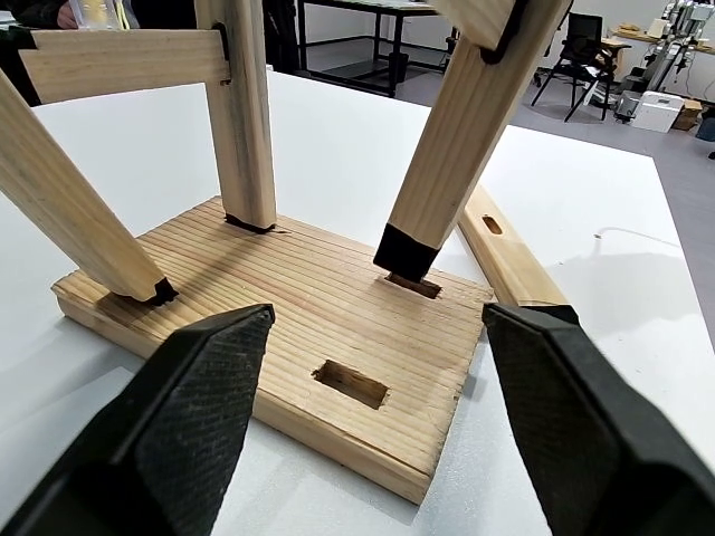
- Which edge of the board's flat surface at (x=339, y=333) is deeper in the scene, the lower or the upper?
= the upper edge
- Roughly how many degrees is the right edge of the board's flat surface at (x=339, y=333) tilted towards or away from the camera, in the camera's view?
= away from the camera by 3°
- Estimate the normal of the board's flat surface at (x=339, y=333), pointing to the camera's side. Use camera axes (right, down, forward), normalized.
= x=0.09, y=-0.76, z=-0.64
